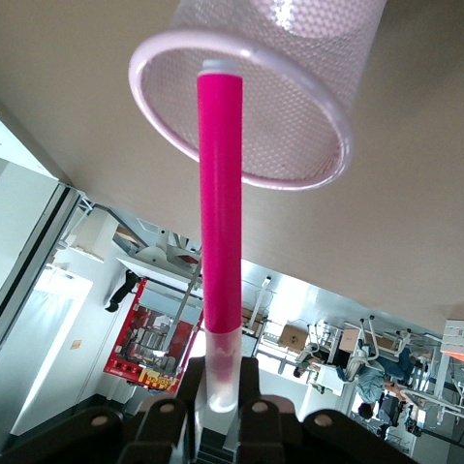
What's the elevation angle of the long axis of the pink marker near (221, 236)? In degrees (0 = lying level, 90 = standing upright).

47 degrees

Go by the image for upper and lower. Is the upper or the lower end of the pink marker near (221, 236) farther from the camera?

The lower end

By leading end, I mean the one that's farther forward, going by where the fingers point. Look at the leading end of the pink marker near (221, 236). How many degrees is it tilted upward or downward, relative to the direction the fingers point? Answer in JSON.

{"direction": "down", "degrees": 73}

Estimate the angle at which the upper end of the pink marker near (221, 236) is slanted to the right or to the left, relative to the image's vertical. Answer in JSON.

{"direction": "left", "degrees": 2}

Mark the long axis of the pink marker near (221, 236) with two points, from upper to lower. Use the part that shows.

(217, 60) and (227, 411)

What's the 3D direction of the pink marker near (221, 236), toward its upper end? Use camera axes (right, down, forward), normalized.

x=-0.02, y=-0.93, z=-0.37

